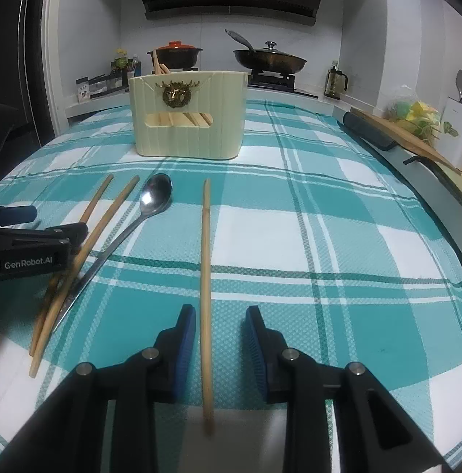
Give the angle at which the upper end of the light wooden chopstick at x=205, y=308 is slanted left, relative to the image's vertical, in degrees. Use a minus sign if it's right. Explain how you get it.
Ends: upper x=206, y=178; lower x=208, y=435
Result: 0

